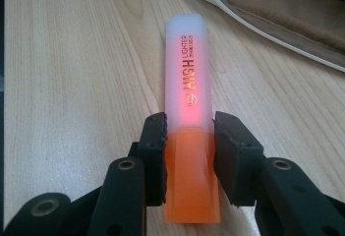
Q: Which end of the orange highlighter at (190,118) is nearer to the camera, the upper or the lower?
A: the lower end
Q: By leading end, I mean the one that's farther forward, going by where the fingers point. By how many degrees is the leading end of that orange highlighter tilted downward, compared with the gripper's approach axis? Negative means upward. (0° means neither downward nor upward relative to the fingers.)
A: -50
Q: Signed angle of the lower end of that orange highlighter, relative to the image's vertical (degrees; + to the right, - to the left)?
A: 1
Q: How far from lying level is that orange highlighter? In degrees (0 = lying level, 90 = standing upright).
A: 1 deg
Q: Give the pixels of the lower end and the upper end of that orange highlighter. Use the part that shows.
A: (192,222) and (187,14)
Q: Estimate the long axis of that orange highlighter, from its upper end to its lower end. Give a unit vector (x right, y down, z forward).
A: (-0.01, 0.92, -0.38)
